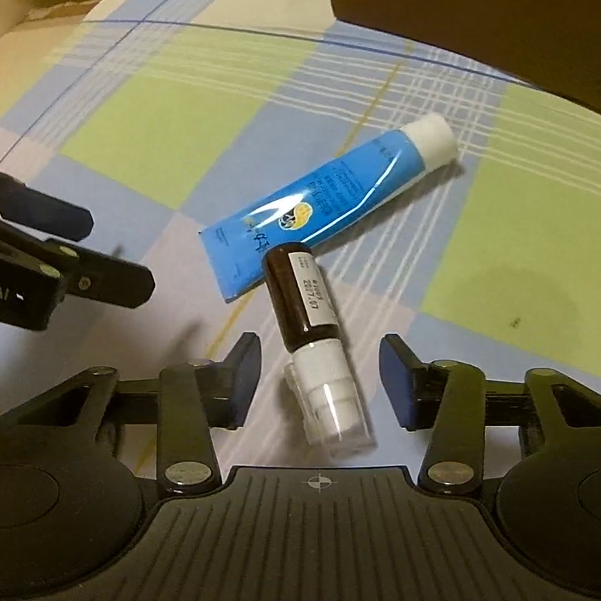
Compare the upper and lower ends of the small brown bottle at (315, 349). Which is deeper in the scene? upper
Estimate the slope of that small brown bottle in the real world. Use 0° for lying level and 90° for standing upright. 8°
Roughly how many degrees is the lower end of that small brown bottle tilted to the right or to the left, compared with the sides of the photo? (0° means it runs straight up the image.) 17° right
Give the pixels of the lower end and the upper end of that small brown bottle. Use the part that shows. (347, 452) and (284, 244)
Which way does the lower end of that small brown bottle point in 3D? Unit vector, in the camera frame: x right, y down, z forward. [0.27, 0.91, -0.32]
